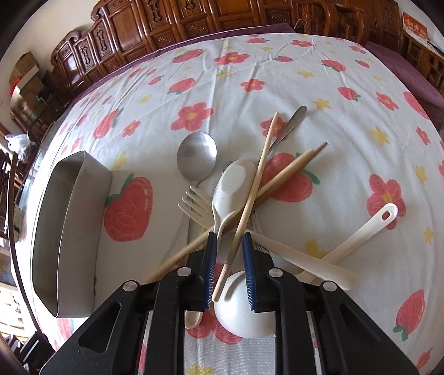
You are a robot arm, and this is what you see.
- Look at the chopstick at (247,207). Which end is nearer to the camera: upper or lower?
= Lower.
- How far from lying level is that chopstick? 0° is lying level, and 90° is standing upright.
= 6°.
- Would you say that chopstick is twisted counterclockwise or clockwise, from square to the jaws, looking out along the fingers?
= CW.
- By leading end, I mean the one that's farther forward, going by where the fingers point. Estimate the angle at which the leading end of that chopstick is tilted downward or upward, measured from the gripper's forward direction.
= 50° up.
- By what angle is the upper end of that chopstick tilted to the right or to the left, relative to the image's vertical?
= 18° right.
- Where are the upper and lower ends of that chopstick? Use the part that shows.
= (276,111) and (214,302)
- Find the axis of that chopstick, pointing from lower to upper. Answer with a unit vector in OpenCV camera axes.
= [0.35, -0.84, 0.43]
